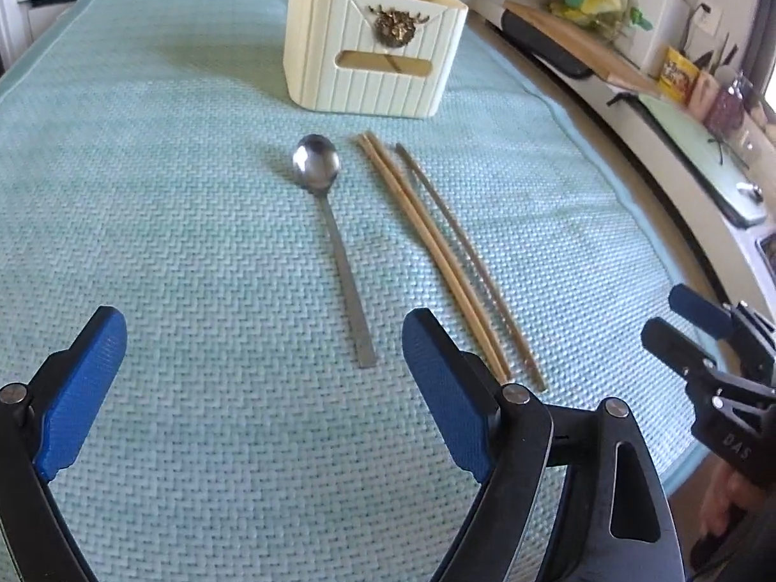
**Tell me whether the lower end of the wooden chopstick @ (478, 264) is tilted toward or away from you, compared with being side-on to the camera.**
toward me

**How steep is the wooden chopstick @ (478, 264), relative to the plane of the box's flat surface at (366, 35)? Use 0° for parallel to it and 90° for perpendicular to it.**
80°

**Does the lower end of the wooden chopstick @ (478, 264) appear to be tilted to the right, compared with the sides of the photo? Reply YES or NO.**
YES

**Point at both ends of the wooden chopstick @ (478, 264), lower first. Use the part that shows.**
(544, 391) and (398, 142)

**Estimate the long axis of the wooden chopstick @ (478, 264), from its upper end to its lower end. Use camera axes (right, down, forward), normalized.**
[0.38, 0.83, -0.41]

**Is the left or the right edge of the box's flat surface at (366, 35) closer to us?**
the left edge

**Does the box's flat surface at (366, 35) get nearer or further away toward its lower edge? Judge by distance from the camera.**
further away

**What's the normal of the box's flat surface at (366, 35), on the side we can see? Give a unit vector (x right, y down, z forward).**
[0.22, 0.85, -0.49]

